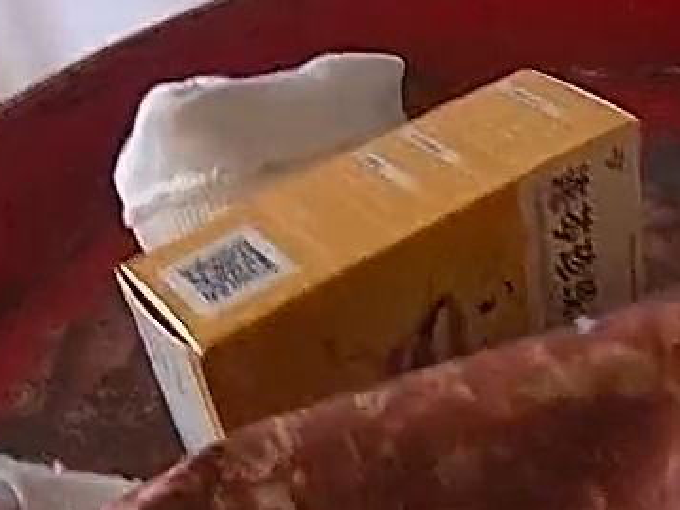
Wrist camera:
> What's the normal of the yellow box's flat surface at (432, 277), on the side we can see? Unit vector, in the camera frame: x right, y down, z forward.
(0.48, 0.30, -0.82)
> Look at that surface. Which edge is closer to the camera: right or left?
the left edge
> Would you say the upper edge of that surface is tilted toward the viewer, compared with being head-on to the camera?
yes
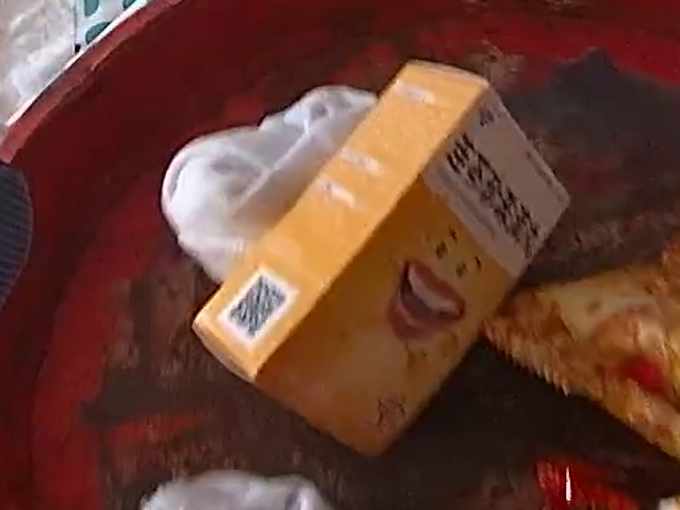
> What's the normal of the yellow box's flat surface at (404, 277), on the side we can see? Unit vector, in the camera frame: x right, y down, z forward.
(0.50, 0.35, -0.79)
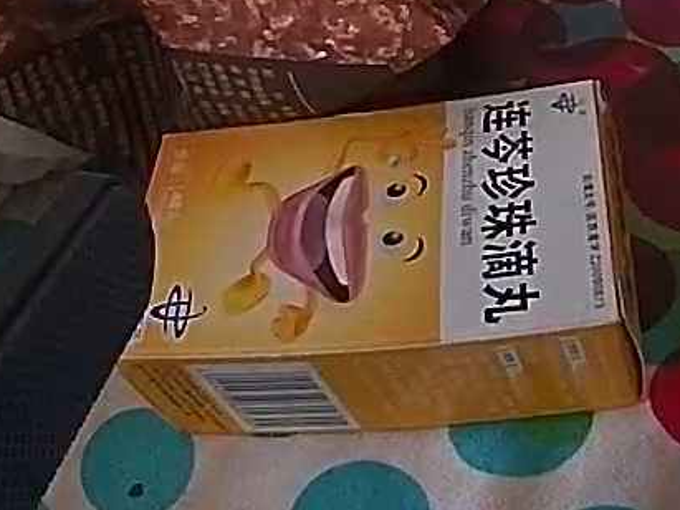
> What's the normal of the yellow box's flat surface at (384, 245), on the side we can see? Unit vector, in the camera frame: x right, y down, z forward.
(-0.32, -0.55, -0.77)
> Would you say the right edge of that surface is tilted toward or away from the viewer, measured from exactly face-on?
toward the viewer
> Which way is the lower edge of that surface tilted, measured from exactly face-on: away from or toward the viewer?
toward the viewer
